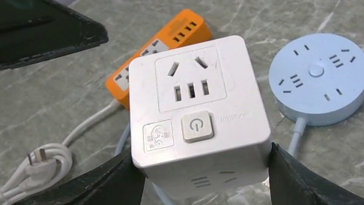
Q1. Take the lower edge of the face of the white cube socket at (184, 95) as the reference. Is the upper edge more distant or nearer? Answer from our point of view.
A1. more distant

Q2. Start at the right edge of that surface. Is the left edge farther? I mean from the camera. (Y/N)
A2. Y

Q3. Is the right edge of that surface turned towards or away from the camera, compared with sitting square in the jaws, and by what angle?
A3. towards by 7°

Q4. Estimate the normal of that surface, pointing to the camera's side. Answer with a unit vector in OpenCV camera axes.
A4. x=-0.23, y=-0.51, z=-0.83

